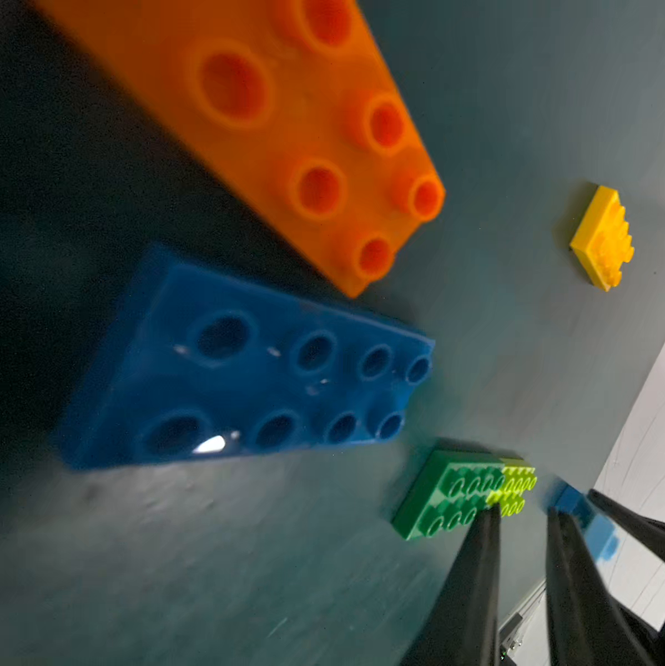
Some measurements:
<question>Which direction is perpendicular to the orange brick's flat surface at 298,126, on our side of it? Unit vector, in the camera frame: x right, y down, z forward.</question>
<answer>x=0.48, y=0.45, z=-0.76</answer>
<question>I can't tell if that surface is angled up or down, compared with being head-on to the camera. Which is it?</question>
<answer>Down</answer>
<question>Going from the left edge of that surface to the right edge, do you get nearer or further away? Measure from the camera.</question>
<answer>Further away</answer>
